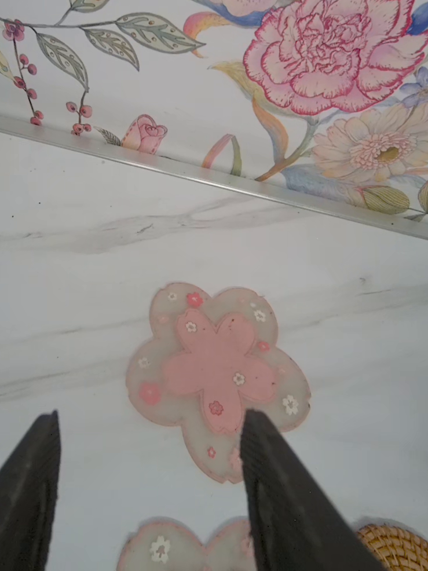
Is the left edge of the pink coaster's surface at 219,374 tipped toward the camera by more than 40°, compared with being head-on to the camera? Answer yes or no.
no
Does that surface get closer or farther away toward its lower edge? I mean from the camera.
closer
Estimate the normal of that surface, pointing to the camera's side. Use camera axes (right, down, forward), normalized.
x=0.26, y=-0.49, z=-0.83
